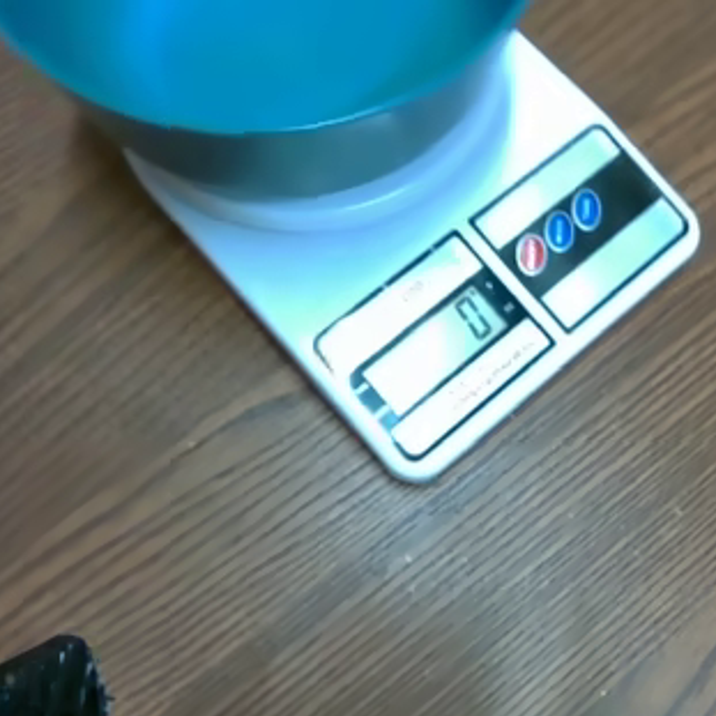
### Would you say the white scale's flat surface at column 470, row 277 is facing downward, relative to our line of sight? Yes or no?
no

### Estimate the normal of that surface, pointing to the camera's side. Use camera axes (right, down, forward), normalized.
(-0.02, -0.27, -0.96)

